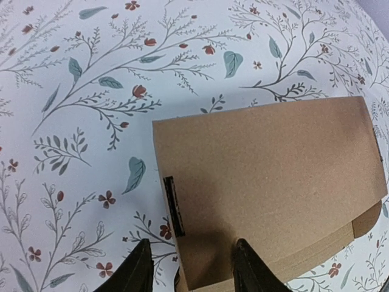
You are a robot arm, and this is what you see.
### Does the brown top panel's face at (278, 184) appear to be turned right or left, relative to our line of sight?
right

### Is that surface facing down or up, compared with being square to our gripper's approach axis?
up

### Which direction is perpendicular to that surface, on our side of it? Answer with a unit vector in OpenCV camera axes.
x=0.11, y=-0.28, z=-0.95

